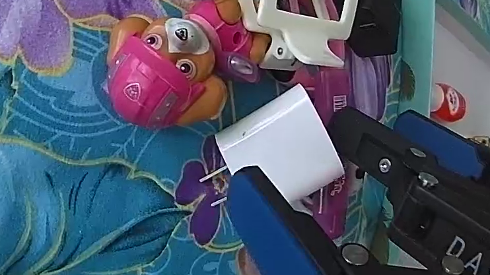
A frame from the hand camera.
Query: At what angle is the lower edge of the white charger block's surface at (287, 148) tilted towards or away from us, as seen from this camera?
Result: 5 degrees away.
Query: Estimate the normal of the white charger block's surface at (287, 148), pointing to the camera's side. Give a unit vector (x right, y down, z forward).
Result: x=-0.09, y=0.06, z=-0.99
